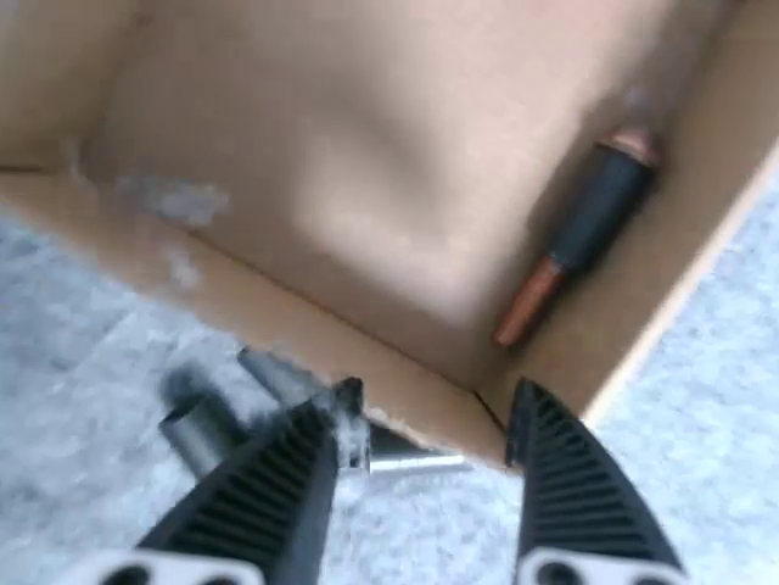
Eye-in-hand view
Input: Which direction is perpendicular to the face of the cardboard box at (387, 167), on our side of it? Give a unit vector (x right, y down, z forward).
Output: (0.10, 0.21, -0.97)
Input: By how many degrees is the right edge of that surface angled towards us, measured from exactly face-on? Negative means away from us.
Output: -5
